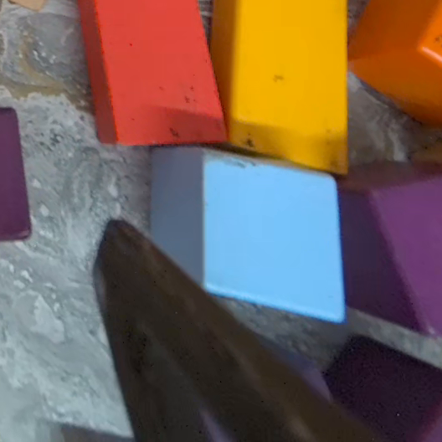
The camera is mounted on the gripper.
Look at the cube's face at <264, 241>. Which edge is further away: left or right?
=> the right edge
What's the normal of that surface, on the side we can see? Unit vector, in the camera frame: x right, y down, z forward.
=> [0.47, 0.10, -0.88]
